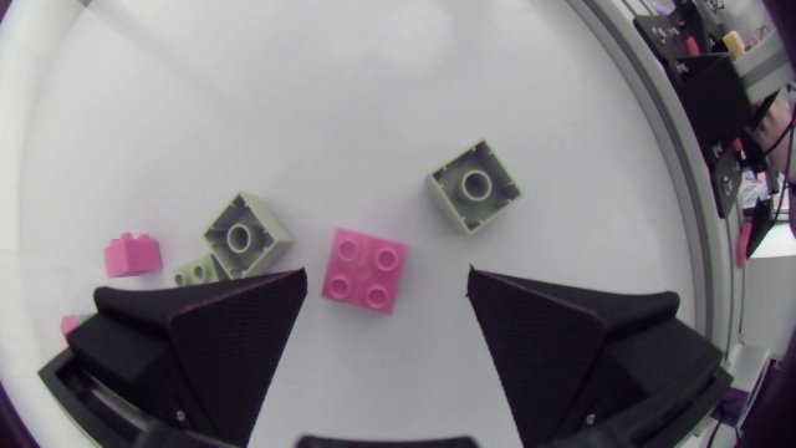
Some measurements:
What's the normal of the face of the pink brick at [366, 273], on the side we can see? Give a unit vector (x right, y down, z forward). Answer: (0.04, -0.06, -1.00)
